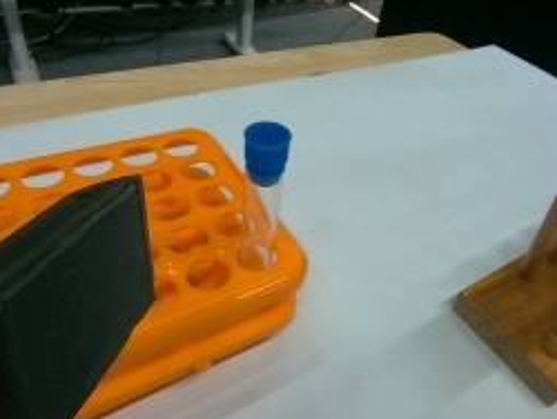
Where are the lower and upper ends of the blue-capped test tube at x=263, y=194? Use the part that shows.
x=257, y=268 and x=270, y=121

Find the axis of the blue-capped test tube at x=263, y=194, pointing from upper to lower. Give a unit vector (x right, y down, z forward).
x=-0.08, y=0.68, z=0.72

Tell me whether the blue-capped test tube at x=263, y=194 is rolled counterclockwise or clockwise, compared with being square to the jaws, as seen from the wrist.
CW

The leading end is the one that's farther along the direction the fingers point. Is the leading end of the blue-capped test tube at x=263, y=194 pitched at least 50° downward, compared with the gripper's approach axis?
Yes

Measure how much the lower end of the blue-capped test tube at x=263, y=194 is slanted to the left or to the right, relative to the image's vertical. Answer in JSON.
{"direction": "left", "degrees": 5}

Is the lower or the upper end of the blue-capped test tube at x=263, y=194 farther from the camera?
Lower

